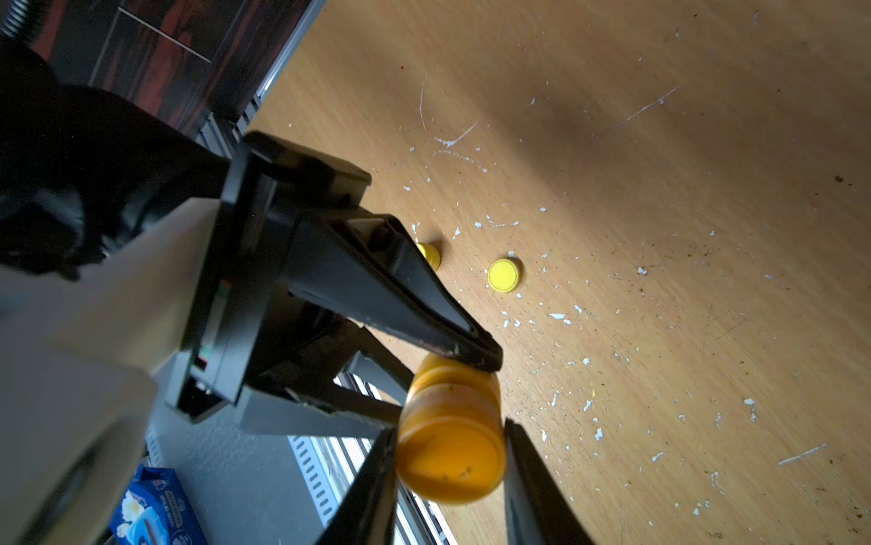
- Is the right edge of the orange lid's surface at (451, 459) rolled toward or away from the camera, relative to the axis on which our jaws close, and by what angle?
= 0°
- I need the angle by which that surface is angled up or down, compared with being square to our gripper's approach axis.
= up by 16°
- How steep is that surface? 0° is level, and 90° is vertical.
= 28°
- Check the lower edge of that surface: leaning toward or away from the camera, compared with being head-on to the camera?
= away from the camera
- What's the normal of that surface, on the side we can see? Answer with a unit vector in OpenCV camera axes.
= [-0.03, 0.20, -0.98]
